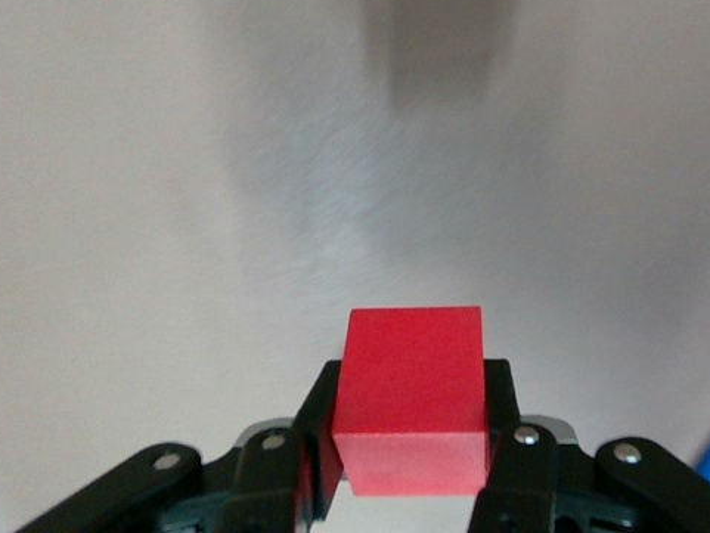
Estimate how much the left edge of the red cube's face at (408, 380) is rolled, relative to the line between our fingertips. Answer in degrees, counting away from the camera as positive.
2
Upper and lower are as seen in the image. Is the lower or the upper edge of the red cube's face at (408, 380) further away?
upper
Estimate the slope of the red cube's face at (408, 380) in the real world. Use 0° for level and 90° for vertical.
89 degrees
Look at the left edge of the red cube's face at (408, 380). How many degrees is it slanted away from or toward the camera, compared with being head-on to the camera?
6 degrees away
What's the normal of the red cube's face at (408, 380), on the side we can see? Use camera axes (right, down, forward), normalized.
[-0.14, -0.72, -0.68]
